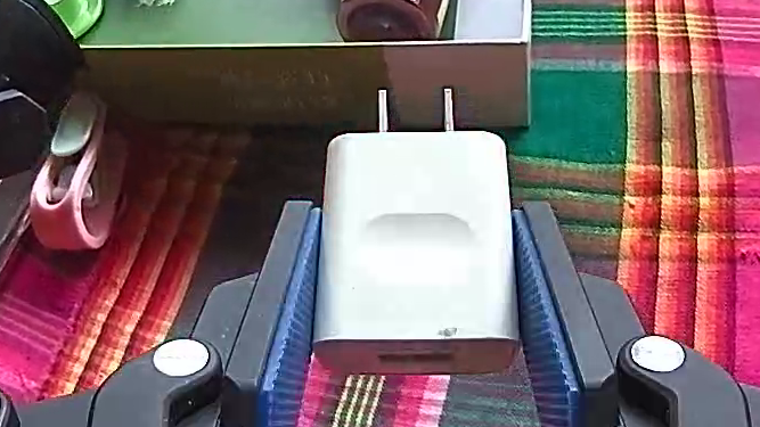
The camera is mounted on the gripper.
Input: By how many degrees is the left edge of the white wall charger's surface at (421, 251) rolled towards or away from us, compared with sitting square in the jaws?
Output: away from us by 1°
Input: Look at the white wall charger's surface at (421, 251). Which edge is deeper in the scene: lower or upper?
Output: the upper edge
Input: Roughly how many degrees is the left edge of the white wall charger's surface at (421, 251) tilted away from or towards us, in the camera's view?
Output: 0°
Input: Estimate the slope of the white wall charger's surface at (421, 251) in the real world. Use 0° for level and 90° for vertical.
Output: 9°
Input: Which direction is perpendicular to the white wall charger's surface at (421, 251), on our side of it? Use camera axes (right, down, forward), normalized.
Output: (-0.05, -0.44, -0.90)
